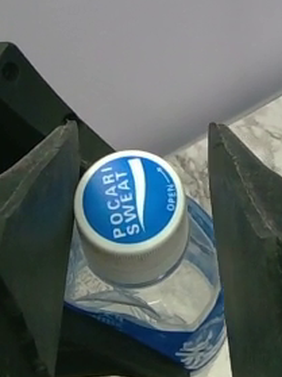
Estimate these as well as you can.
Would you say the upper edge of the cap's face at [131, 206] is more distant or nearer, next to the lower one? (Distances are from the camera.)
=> More distant.
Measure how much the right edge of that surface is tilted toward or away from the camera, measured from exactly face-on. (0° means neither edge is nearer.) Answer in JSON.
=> {"direction": "toward", "degrees": 2}
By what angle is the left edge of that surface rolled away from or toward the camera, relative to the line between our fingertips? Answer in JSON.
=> {"direction": "toward", "degrees": 2}
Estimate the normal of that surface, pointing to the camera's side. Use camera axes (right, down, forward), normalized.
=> [-0.02, -0.43, -0.90]
